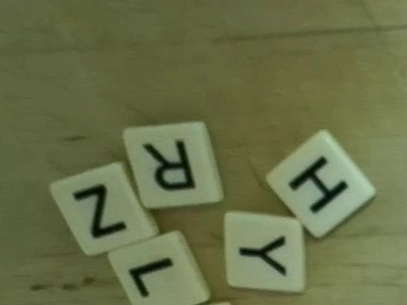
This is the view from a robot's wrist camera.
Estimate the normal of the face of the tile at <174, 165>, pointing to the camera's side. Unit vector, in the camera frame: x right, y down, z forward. (-0.42, 0.14, -0.90)
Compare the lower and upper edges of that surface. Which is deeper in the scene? lower
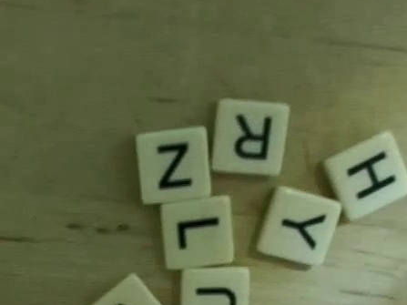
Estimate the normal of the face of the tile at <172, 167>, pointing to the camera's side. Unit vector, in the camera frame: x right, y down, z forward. (0.22, 0.02, -0.98)
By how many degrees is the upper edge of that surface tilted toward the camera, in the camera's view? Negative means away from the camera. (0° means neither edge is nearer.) 2
